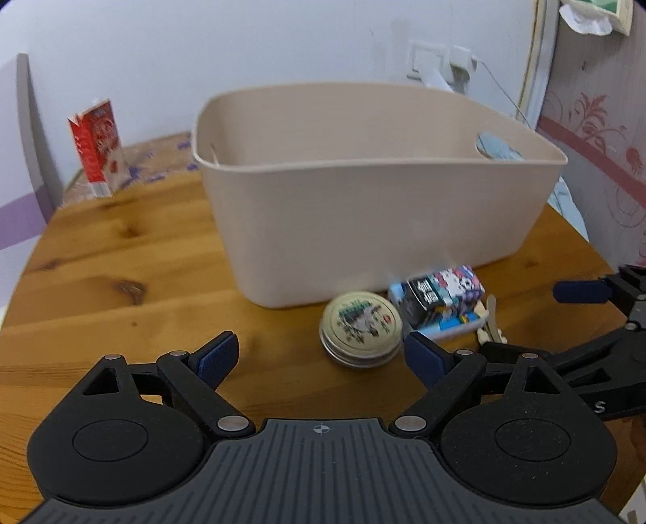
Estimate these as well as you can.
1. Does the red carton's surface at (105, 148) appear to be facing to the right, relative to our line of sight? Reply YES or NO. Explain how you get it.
Normal (right, down, forward): [0.99, 0.09, -0.05]
Result: YES
